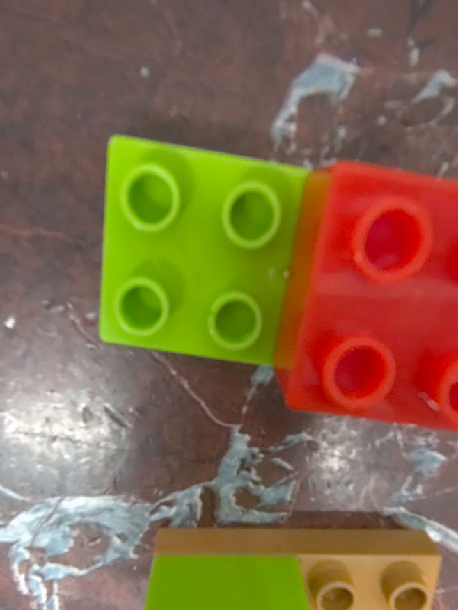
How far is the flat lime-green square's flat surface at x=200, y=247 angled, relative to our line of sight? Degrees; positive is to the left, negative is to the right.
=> 4
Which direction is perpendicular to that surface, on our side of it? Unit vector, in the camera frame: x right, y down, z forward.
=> (-0.01, 0.20, -0.98)
